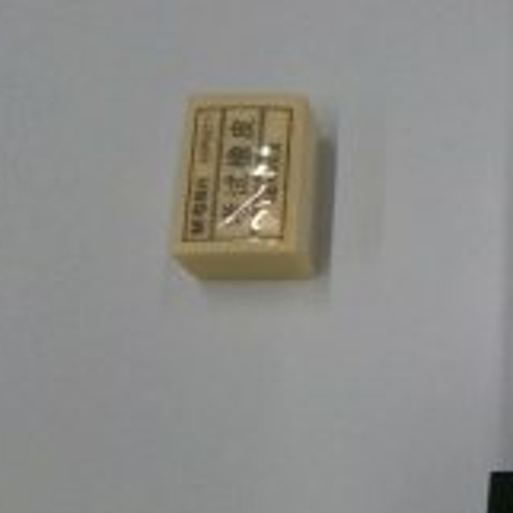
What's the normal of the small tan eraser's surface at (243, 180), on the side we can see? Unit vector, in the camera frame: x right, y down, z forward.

x=-0.29, y=-0.39, z=-0.87

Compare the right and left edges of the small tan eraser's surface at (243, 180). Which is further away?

Left.

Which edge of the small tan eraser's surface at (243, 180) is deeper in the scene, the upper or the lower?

Upper.

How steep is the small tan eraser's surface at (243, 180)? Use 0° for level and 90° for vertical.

2°.

